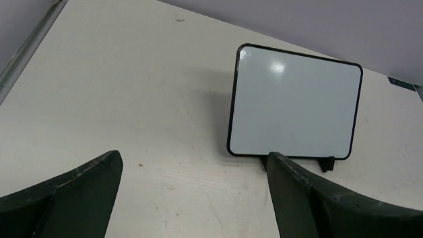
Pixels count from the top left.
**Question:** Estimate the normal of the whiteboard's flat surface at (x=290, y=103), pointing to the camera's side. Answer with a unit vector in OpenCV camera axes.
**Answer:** x=0.32, y=0.10, z=-0.94

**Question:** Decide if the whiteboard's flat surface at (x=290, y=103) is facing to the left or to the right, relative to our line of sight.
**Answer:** Right.

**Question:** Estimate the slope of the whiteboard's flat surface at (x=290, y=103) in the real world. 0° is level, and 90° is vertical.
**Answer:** 39°.

